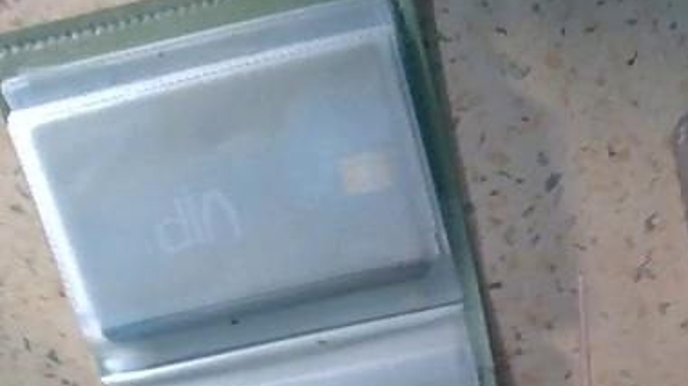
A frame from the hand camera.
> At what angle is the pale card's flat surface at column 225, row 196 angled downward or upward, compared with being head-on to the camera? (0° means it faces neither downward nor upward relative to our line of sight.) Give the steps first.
Normal (right, down, forward): (-0.33, -0.08, -0.94)
Result: 4° up.
